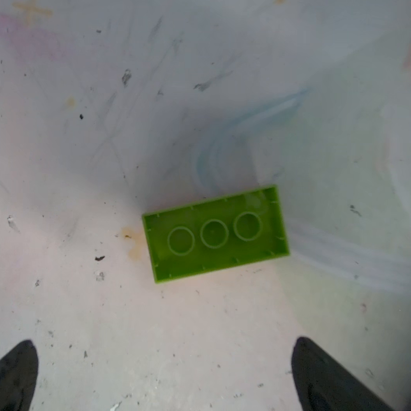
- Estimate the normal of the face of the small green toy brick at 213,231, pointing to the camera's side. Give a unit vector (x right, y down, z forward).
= (0.14, 0.12, -0.98)
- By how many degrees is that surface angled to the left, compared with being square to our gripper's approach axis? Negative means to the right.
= 2
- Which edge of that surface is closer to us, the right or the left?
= left
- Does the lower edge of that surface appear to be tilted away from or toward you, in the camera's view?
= away
